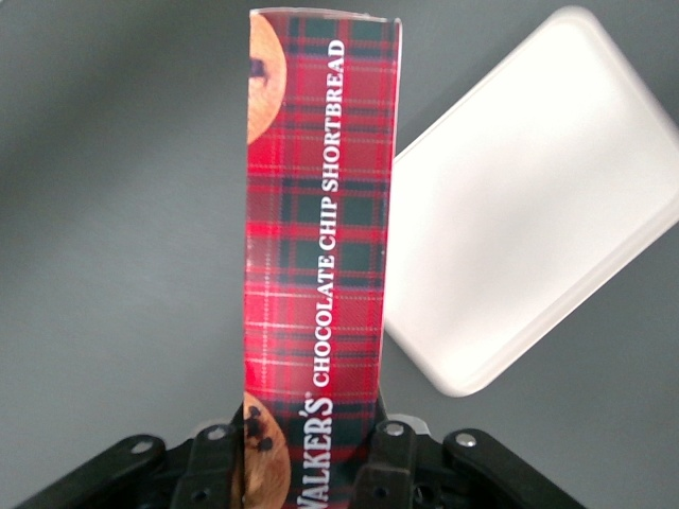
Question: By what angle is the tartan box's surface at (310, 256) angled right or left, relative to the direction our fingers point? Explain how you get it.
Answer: Normal (right, down, forward): x=0.01, y=0.05, z=-1.00
Fingers: x=0.00, y=-0.15, z=0.99
Result: 1° right

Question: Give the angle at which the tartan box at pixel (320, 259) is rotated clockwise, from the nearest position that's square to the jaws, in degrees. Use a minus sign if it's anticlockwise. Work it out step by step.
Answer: Ends: upper (333, 11); lower (307, 508)
Axis, lower to upper (right, down, forward): x=0.05, y=-1.00, z=-0.05
Fingers: x=0.00, y=-0.15, z=0.99
Result: 4

